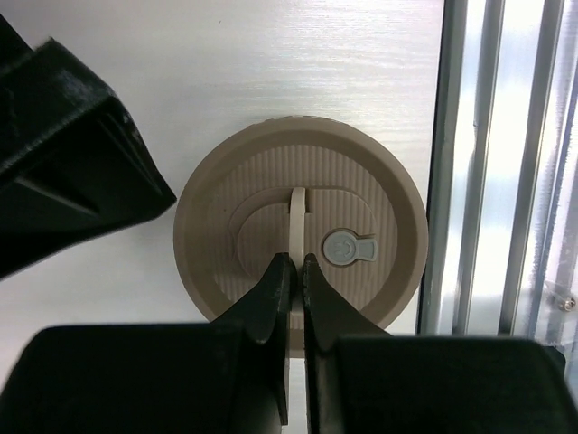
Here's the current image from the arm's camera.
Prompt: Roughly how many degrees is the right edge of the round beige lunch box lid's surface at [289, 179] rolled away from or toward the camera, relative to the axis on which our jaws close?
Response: Away from the camera by 1 degree.

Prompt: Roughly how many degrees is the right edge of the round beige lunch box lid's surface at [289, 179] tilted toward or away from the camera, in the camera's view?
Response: Toward the camera by 1 degree.

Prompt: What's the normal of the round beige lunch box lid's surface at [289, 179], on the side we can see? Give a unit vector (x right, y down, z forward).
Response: x=-0.02, y=0.24, z=-0.97

